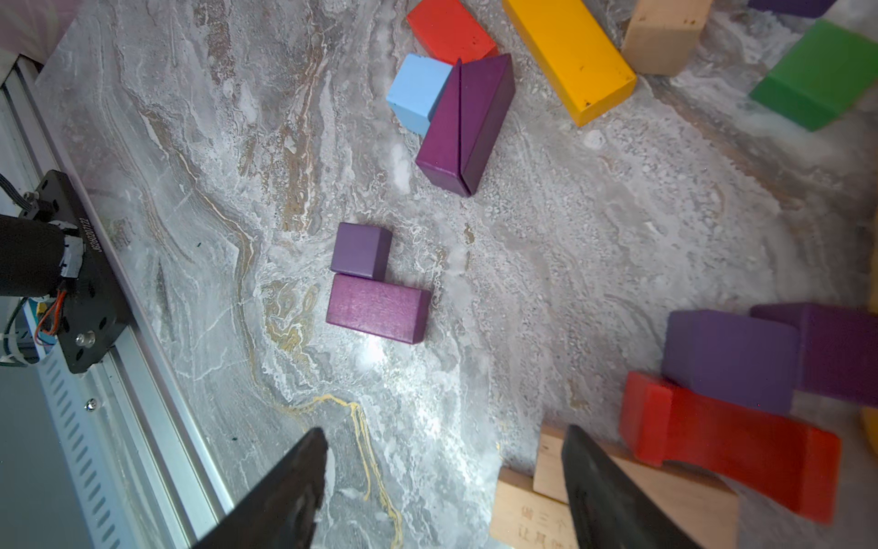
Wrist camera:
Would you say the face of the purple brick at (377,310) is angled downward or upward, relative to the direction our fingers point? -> Up
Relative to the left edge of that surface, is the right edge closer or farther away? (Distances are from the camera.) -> Closer
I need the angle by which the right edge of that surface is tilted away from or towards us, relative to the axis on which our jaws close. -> Towards by 17°
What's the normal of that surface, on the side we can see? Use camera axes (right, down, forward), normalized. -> (-0.29, -0.13, -0.95)
